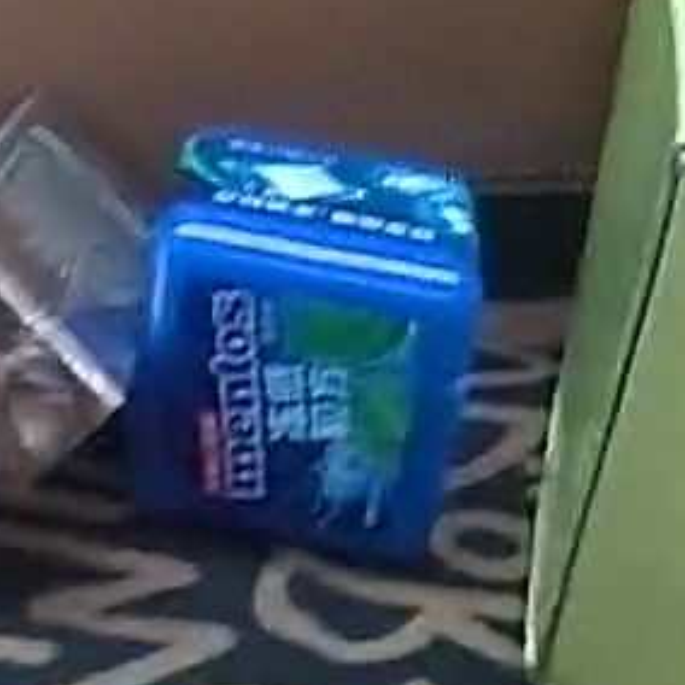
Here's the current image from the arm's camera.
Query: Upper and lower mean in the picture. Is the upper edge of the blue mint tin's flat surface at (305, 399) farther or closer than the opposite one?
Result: closer
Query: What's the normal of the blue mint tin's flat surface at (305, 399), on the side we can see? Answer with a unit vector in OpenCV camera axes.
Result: [0.00, 0.36, -0.93]
